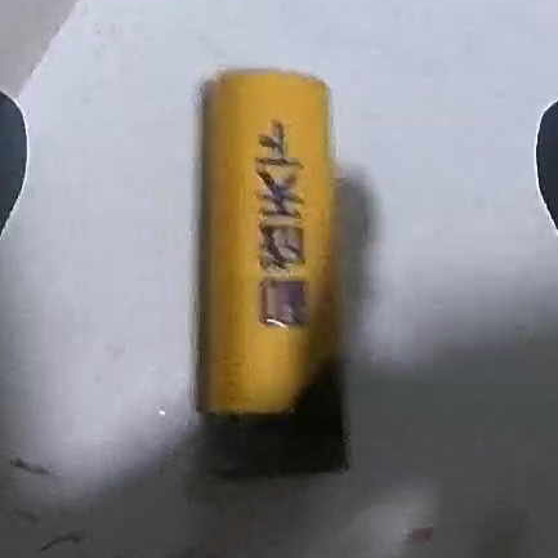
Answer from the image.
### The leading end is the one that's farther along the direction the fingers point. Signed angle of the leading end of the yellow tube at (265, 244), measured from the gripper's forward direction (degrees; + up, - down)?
41

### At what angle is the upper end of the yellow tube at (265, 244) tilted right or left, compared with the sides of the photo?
1° left

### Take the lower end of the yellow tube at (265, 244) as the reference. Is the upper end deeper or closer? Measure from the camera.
deeper

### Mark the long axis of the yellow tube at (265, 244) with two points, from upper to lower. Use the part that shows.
(262, 71) and (268, 416)

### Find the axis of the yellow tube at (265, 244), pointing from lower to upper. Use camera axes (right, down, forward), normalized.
(-0.02, -0.99, 0.12)

